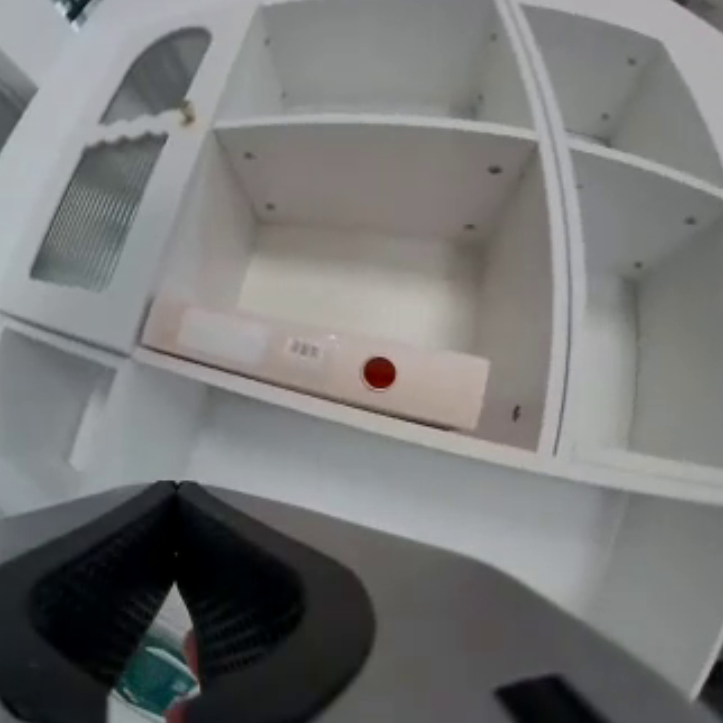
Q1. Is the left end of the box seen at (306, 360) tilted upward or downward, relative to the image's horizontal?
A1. up

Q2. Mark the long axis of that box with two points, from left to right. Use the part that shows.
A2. (144, 322) and (485, 402)

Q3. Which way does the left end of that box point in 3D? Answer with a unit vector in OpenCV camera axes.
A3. [-0.98, -0.22, 0.00]

